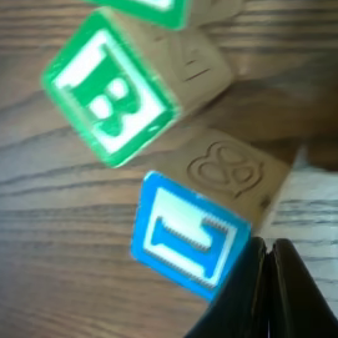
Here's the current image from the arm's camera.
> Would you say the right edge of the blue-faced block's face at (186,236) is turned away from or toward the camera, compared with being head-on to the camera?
toward
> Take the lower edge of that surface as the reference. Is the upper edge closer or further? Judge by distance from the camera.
closer
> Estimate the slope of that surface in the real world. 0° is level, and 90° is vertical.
6 degrees
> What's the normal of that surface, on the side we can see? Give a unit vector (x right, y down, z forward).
x=-0.58, y=0.33, z=-0.74
